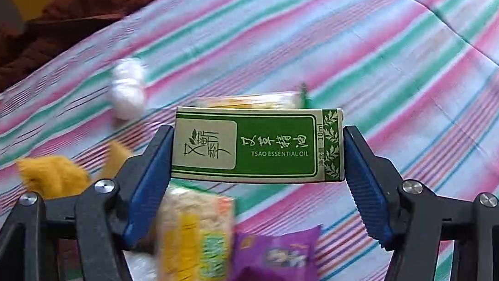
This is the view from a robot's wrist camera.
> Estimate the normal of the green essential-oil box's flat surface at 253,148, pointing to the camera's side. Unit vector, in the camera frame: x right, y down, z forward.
x=-0.07, y=-0.17, z=-0.98
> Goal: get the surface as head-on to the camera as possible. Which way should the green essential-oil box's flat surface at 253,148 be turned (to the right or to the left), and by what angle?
Turn it 3° to the right
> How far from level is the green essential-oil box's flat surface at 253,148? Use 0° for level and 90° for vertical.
18°
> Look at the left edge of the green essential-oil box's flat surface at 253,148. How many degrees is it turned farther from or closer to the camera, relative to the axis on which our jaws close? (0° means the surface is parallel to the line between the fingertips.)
3° farther from the camera
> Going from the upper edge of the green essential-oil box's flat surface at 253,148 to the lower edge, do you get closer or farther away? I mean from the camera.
Closer
